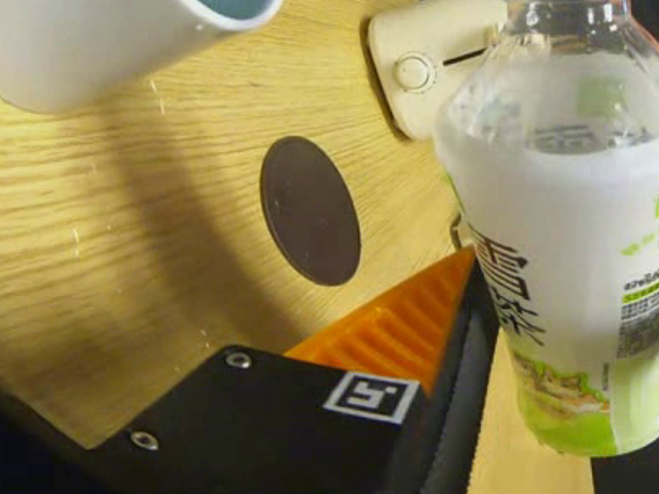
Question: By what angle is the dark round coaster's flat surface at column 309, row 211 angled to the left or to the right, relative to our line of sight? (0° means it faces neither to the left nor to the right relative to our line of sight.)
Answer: right by 55 degrees

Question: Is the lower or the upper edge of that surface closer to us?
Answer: lower

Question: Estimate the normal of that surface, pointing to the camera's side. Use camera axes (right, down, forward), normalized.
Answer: x=0.81, y=-0.20, z=-0.55

